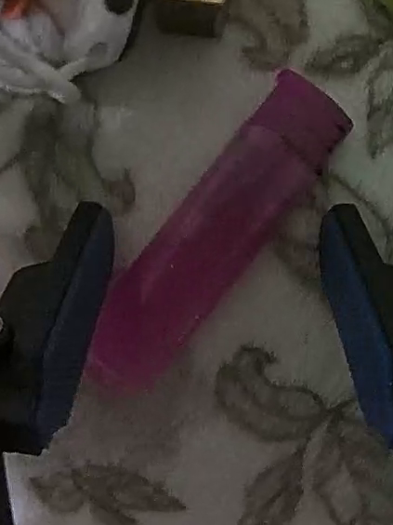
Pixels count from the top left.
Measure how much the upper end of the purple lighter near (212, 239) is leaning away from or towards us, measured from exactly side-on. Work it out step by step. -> Ends: upper (323, 91); lower (96, 380)
Axis, lower to upper (right, down, forward): (0.61, -0.78, -0.11)
Result: Towards by 4 degrees
